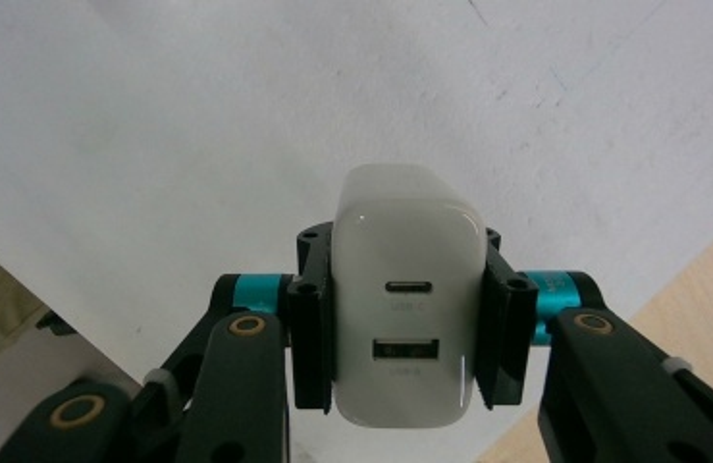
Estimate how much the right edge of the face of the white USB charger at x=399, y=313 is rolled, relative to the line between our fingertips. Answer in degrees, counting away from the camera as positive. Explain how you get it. Normal (right, down, forward): (0.02, 0.27, -0.96)
Line between the fingertips: (1.00, 0.01, 0.02)
Result: 0
